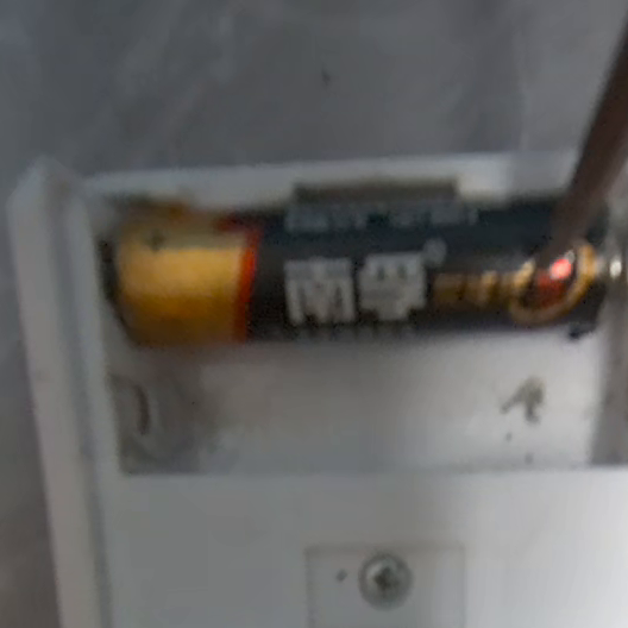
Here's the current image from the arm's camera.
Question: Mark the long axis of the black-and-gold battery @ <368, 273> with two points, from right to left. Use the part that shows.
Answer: <625, 267> and <105, 279>

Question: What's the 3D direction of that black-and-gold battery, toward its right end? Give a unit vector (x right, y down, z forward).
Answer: [0.98, -0.04, -0.18]

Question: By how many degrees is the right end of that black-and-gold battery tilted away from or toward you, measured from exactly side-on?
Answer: Toward me by 8 degrees.

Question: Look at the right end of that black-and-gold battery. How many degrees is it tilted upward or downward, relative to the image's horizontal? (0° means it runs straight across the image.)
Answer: Upward by 1 degree.

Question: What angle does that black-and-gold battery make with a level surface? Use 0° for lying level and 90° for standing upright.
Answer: 12 degrees.

